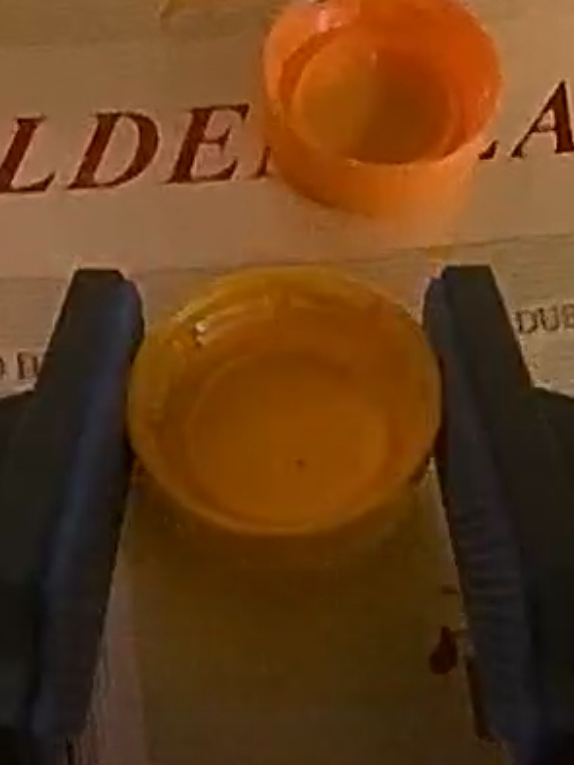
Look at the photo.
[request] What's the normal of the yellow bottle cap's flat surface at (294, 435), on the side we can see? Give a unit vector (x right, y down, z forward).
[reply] x=0.06, y=-0.36, z=-0.93
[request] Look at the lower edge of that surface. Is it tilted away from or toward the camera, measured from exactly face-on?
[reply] toward
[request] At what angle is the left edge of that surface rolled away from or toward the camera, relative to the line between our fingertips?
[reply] 3° toward
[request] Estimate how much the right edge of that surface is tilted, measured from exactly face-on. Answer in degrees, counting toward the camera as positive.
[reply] -4
